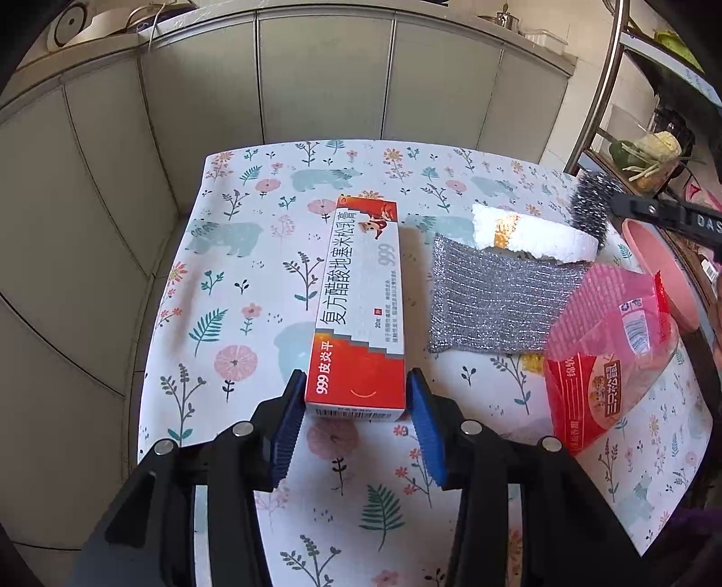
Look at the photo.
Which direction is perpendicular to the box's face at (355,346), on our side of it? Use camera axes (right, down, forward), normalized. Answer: (-0.02, -0.55, -0.83)
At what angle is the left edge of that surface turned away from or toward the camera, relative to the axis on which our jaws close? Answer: Away from the camera by 2°
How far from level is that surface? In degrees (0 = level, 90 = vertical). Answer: 7°
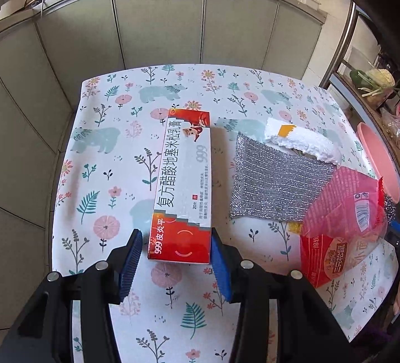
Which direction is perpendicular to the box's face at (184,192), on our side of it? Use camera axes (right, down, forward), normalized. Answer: (0.14, -0.43, -0.89)
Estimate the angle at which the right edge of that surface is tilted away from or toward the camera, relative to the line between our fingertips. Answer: Toward the camera by 1°
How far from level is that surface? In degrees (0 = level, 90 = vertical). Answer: 2°
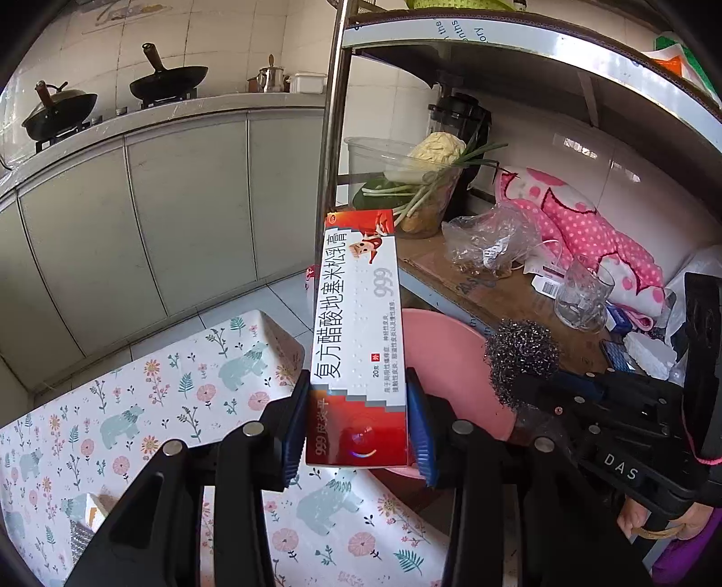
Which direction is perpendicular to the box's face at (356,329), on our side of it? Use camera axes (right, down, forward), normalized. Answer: (-0.13, -0.53, -0.84)
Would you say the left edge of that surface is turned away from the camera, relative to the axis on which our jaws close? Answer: Yes
